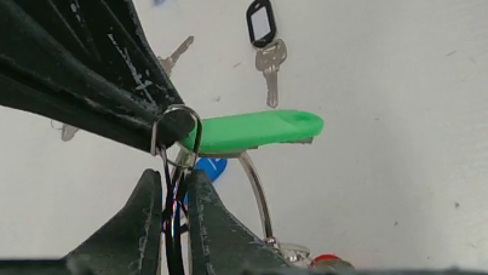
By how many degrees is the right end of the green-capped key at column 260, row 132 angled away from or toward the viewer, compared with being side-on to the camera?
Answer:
away from the viewer by 36 degrees
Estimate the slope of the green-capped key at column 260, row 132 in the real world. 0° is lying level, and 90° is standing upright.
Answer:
55 degrees
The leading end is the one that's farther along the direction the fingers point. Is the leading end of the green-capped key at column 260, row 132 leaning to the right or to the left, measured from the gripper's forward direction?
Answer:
to the right
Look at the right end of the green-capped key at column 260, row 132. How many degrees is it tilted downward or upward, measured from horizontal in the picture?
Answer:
upward by 8 degrees
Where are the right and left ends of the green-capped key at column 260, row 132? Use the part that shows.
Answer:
column 324, row 123 and column 198, row 140
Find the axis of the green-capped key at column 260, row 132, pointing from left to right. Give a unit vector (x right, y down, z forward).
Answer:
[0.83, -0.12, 0.55]
